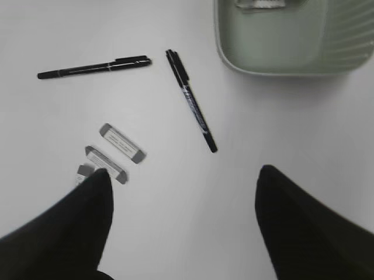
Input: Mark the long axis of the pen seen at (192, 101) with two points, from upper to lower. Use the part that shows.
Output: (169, 49) and (214, 152)
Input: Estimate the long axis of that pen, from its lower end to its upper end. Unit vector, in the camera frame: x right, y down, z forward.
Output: (-0.41, -0.91, -0.11)
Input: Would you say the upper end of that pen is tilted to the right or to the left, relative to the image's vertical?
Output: To the left.
